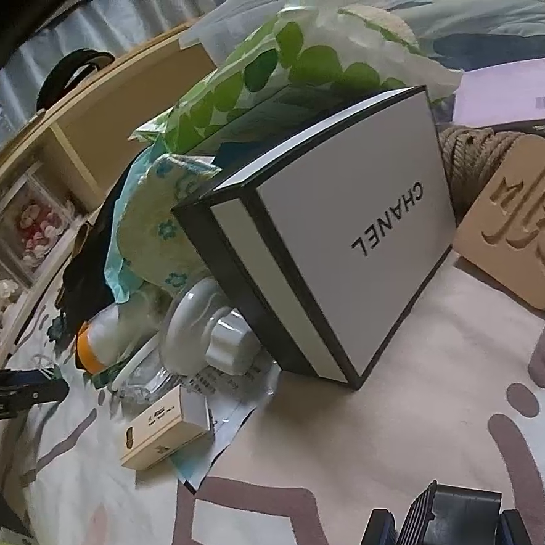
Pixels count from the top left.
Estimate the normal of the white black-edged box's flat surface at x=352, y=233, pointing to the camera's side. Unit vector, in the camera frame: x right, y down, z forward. [0.62, 0.02, -0.78]
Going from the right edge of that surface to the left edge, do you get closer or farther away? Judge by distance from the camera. Closer
